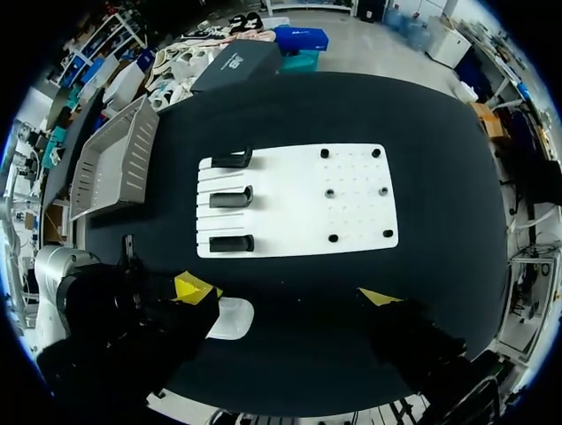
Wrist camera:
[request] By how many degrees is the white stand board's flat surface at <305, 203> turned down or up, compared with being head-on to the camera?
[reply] up by 11 degrees
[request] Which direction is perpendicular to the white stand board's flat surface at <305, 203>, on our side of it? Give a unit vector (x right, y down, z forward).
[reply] [-0.13, -0.13, -0.98]
